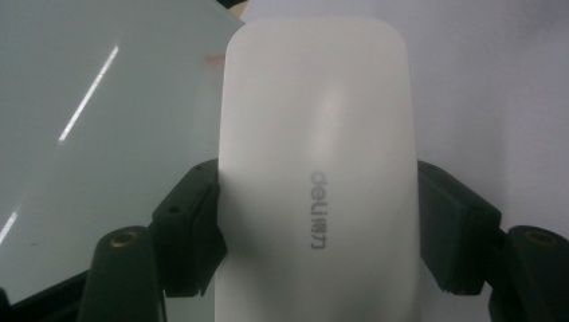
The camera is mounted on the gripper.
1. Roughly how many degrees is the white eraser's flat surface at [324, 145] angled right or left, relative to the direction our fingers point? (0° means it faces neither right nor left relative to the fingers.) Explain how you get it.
Normal (right, down, forward): x=-0.04, y=-0.19, z=-0.98
Fingers: x=0.00, y=-0.30, z=0.95
Result: 2 degrees left.
